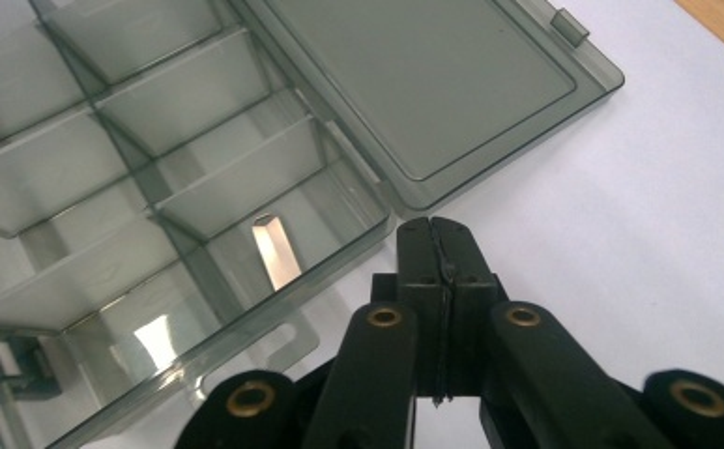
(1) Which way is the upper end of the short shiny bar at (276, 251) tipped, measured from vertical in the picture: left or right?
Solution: left
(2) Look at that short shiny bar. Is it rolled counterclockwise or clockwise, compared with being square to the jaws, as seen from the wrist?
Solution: counterclockwise
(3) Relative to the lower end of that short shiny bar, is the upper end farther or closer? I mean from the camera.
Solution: farther
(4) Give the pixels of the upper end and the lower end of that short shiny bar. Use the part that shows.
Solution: (262, 216) and (289, 285)
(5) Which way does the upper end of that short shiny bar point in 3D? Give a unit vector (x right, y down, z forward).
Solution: x=-0.40, y=-0.87, z=0.29
